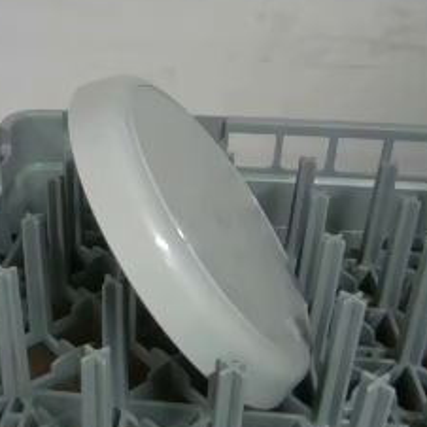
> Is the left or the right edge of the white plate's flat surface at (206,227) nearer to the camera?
Left.
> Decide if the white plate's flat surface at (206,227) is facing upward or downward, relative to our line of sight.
Up.
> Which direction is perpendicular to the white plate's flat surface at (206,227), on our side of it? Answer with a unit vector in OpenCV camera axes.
(0.82, -0.49, -0.28)
